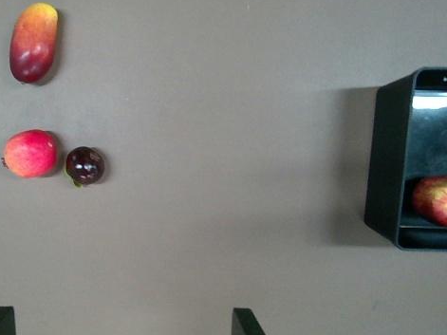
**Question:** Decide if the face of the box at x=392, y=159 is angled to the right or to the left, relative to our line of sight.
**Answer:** left

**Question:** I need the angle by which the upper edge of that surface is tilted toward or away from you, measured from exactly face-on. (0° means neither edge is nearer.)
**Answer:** 5° away

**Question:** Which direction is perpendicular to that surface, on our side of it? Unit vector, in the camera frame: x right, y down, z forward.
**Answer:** x=-1.00, y=-0.03, z=-0.06

